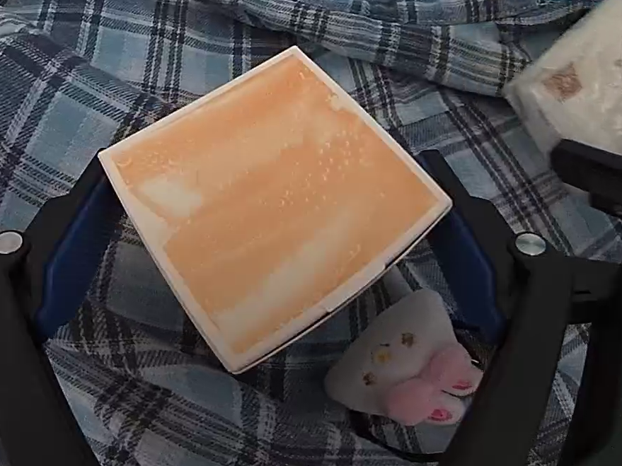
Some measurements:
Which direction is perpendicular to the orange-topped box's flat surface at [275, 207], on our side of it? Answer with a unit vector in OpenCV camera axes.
[0.08, -0.26, -0.96]
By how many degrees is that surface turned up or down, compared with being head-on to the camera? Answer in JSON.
{"direction": "up", "degrees": 19}
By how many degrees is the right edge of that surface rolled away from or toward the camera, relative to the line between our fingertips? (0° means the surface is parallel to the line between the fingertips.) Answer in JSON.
{"direction": "toward", "degrees": 1}
